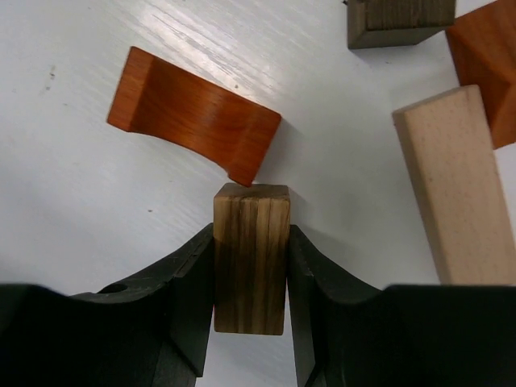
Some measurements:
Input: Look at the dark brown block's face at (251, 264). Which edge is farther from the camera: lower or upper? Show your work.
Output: Normal (right, down, forward): x=-0.05, y=0.17, z=-0.98
Result: lower
